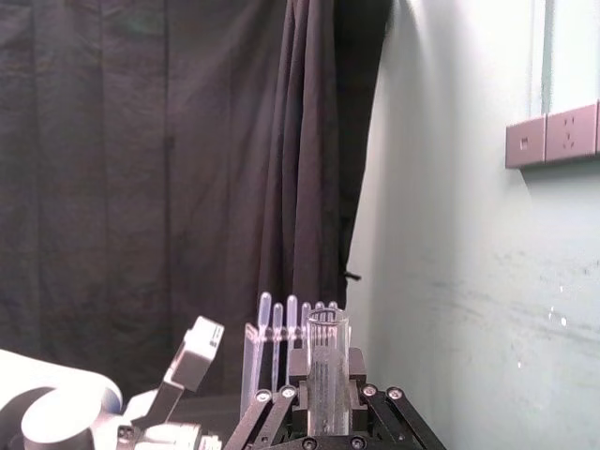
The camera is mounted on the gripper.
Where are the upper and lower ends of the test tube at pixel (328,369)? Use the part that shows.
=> (328,308) and (329,436)
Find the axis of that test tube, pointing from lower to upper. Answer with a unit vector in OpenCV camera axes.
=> (0.00, -0.99, 0.15)
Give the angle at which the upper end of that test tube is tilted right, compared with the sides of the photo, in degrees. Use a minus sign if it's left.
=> -1
